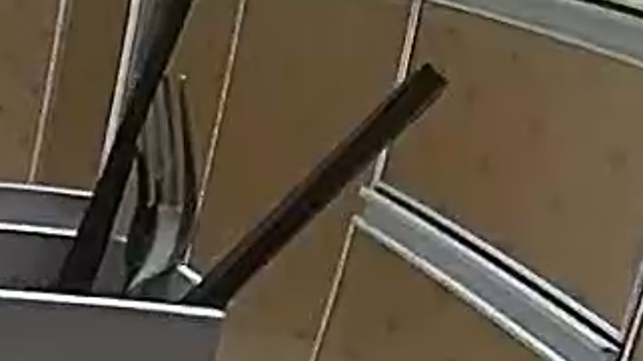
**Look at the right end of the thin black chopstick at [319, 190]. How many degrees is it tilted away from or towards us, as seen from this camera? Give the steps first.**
Ends: right [440, 70]; left [195, 311]
Axis, left to right (right, down, forward): (0.69, -0.68, -0.25)
Result: 15° towards us

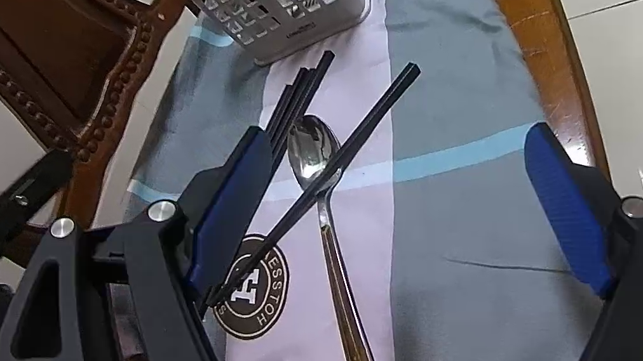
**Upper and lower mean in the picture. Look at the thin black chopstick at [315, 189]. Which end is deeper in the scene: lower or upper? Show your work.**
Ends: lower [212, 308]; upper [416, 65]
Axis, upper to lower (right, down, forward): (-0.63, 0.77, 0.14)
Result: the lower end

